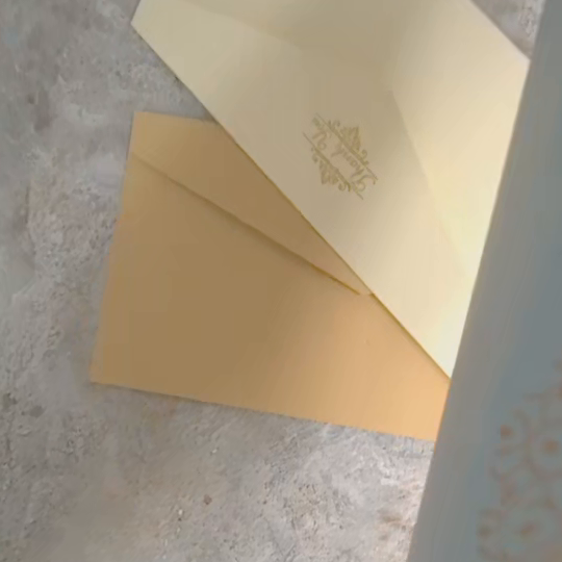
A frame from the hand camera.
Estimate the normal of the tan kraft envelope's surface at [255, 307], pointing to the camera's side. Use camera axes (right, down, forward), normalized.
[-0.21, -0.20, -0.96]
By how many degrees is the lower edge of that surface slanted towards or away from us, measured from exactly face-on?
towards by 10°
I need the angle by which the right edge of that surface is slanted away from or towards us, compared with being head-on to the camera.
towards by 14°
